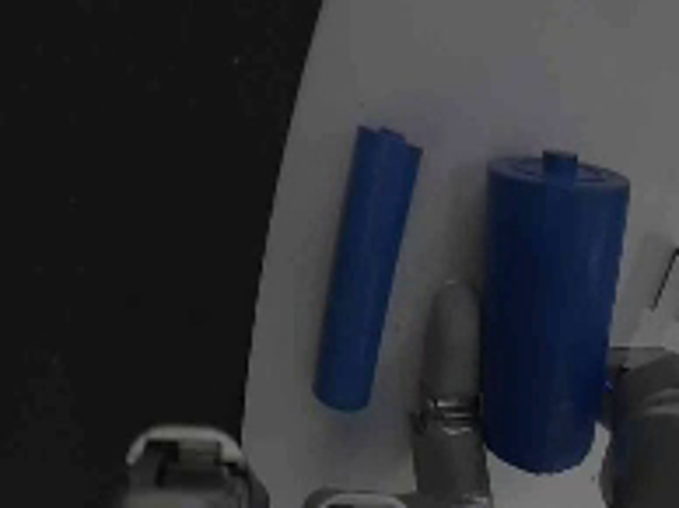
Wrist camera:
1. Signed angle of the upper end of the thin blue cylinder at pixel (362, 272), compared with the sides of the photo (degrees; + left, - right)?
-11
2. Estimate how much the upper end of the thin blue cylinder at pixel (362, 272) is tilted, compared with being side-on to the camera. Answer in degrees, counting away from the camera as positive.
-14
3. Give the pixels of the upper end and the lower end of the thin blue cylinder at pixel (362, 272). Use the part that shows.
(394, 132) and (338, 412)
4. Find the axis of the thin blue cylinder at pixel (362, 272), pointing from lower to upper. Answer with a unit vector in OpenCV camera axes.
(0.22, -0.95, -0.21)
